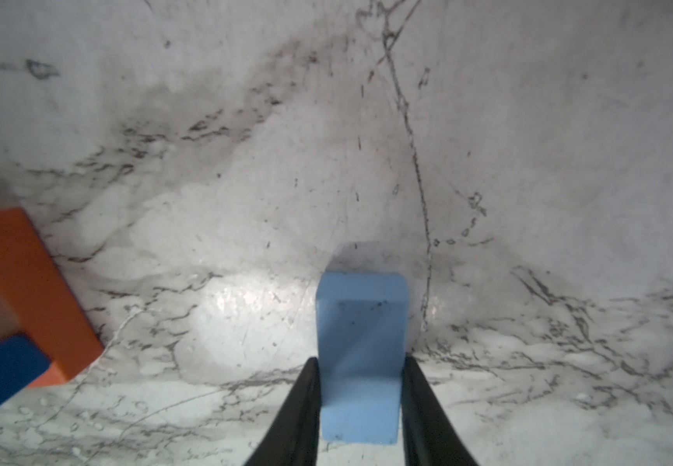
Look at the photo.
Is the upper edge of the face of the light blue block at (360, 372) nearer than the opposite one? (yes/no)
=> Yes
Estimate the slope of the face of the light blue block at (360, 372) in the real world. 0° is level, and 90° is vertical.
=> 2°
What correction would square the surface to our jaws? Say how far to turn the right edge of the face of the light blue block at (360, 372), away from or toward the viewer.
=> Turn it 3° away from the viewer
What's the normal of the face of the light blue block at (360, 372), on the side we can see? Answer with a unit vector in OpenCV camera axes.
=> x=-0.13, y=0.33, z=-0.94
